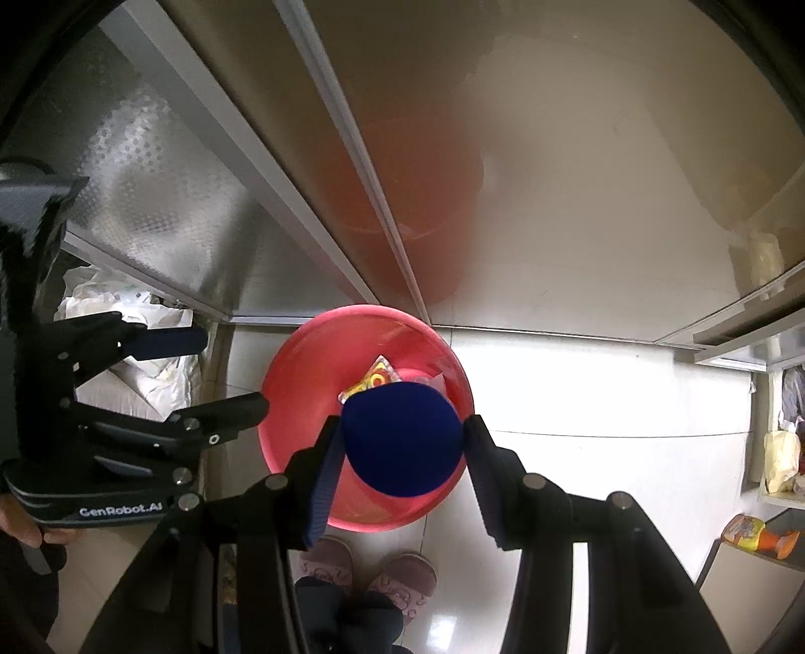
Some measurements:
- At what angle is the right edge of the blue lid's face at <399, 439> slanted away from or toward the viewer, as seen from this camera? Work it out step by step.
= Normal (right, down, forward): [-0.04, -0.21, -0.98]
Result: toward by 3°
